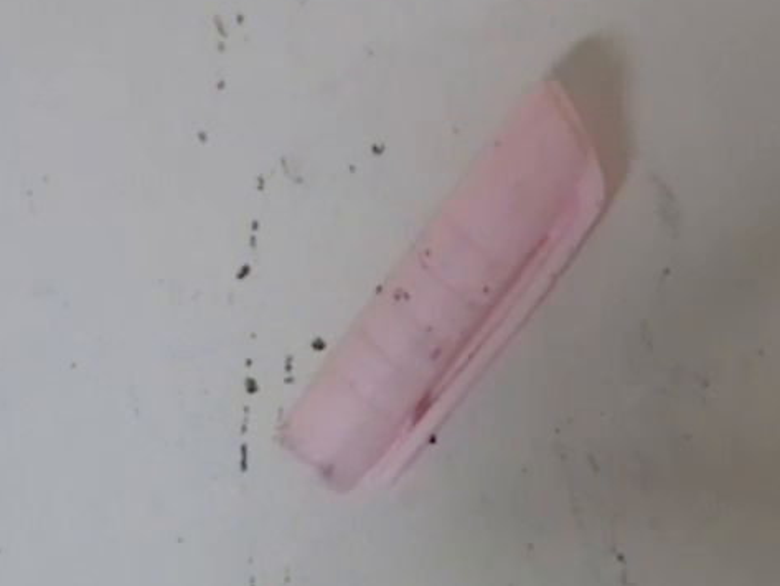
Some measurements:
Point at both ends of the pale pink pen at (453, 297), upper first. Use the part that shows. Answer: (590, 111) and (320, 479)
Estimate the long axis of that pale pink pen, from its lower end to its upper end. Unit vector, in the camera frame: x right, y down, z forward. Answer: x=0.60, y=-0.78, z=-0.18
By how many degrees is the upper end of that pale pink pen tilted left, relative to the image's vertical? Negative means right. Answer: -36
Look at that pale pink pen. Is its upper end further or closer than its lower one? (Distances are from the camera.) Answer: closer
